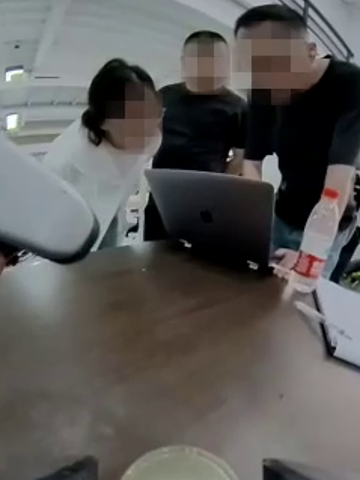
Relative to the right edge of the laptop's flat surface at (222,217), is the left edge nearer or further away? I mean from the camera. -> further away
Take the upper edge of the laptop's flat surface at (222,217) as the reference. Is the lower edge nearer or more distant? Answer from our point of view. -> more distant
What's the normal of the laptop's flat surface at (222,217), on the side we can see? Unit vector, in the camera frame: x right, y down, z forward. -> (-0.55, 0.67, -0.50)
